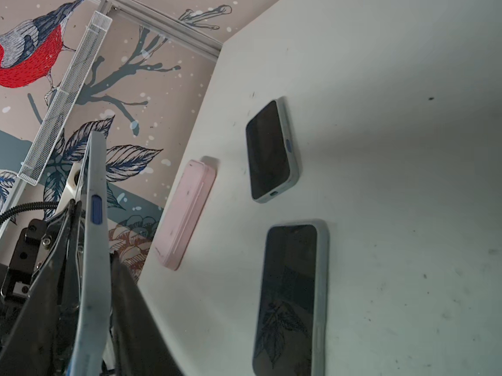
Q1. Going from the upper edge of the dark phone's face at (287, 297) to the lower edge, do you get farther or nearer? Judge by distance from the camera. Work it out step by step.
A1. Normal (right, down, forward): x=-0.77, y=-0.35, z=-0.53
Result: nearer

